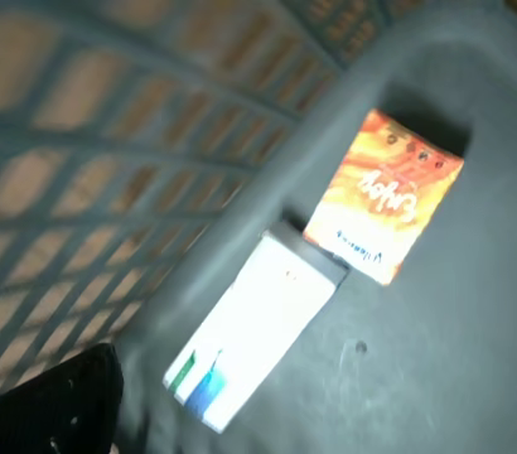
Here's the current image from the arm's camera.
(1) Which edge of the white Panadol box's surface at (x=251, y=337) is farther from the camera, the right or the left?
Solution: the left edge
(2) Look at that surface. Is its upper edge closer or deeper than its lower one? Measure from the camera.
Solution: closer
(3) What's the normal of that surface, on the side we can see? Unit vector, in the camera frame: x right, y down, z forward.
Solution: [-0.39, 0.14, -0.91]
